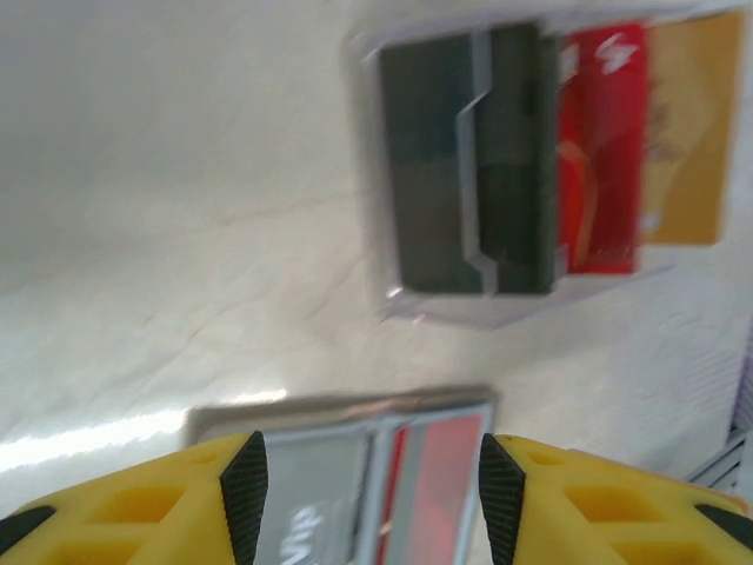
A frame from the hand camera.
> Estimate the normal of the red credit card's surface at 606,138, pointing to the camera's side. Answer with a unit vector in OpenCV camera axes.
(-0.26, 0.31, -0.91)
